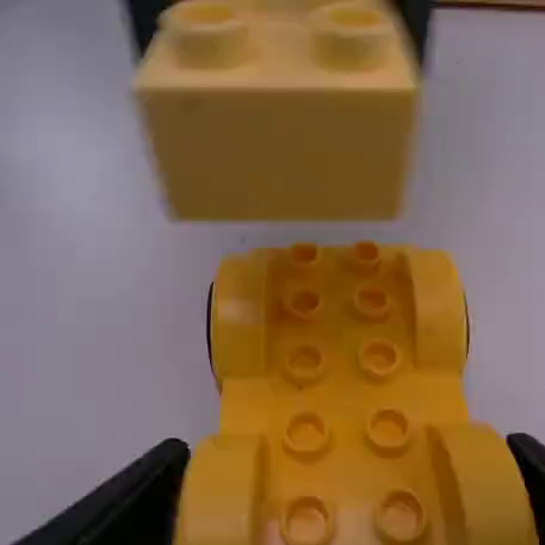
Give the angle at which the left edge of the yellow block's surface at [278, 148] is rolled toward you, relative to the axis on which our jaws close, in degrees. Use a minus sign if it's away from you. 4
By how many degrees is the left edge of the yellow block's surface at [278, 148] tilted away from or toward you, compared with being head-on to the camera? away from me by 3 degrees
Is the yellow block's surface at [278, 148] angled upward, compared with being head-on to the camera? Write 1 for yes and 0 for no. 0
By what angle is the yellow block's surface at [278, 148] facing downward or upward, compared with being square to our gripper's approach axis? downward by 16 degrees
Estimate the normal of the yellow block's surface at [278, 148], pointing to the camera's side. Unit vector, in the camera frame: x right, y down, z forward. x=-0.04, y=0.64, z=-0.77
